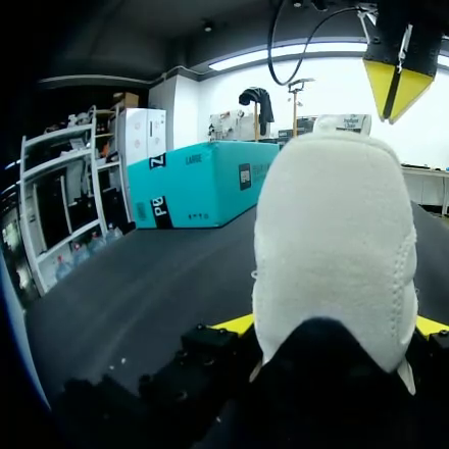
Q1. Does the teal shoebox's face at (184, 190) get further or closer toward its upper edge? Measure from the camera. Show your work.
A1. Normal (right, down, forward): (-0.48, 0.34, -0.81)
Result: Closer

